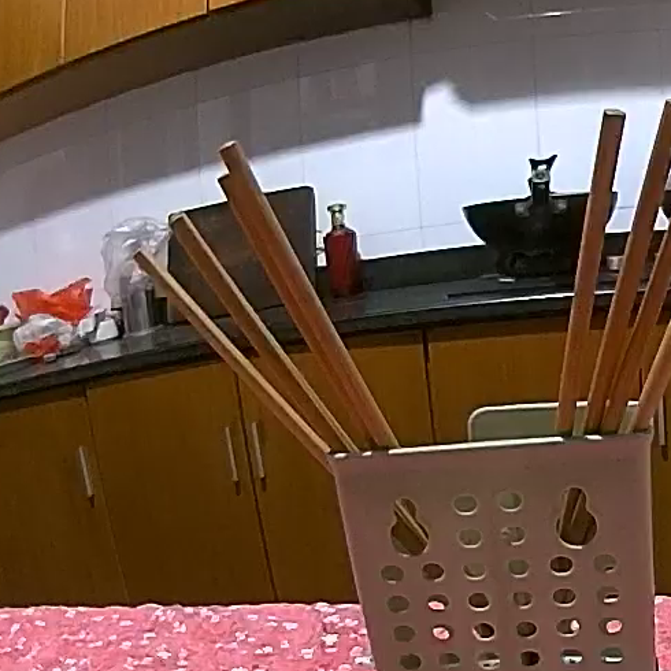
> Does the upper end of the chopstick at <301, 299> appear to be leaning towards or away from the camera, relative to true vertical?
Towards the camera
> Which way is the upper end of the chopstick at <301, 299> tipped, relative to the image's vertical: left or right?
Left
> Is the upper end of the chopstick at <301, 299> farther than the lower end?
No
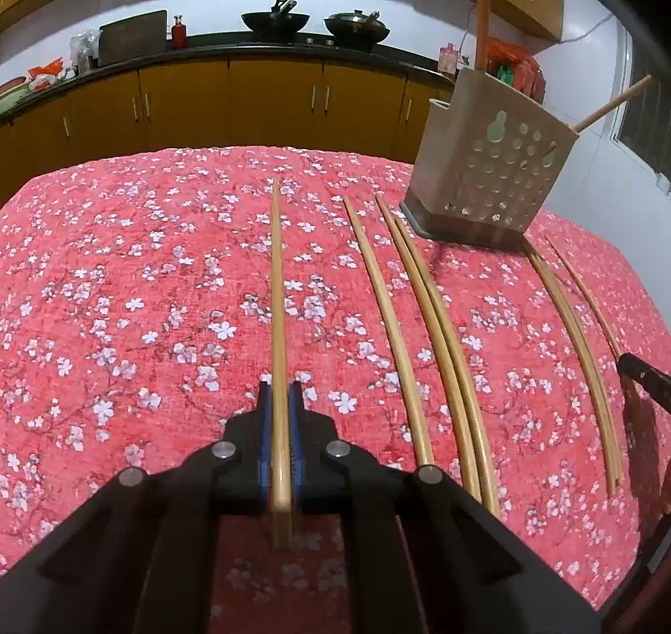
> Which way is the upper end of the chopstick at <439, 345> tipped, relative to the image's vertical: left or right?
Left
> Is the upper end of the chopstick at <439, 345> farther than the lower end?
Yes
